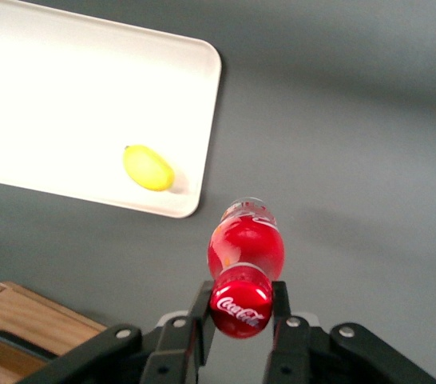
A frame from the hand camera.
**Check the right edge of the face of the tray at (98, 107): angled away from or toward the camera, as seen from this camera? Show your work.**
Normal (right, down, forward): [-0.13, 0.20, -0.97]
Result: Toward.

